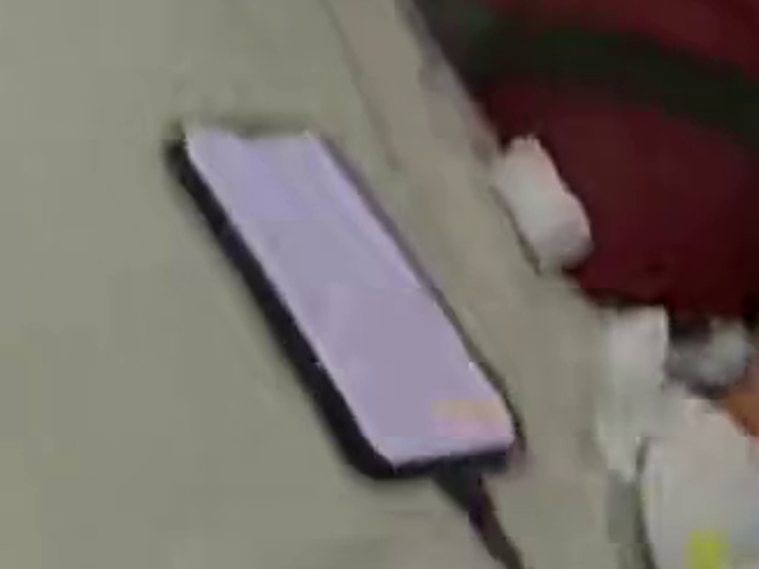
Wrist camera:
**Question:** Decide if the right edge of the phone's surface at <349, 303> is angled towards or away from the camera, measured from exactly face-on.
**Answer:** away

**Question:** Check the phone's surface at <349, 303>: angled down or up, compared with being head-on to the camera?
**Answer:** up

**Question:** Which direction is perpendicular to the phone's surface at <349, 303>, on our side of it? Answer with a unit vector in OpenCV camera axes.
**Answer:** x=0.47, y=-0.73, z=-0.49

